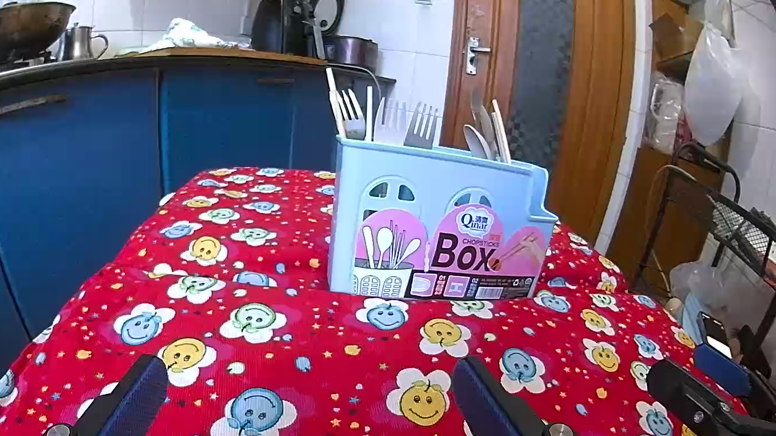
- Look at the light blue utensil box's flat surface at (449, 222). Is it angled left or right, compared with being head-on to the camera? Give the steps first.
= Normal (right, down, forward): (0.20, 0.30, -0.93)
Result: right
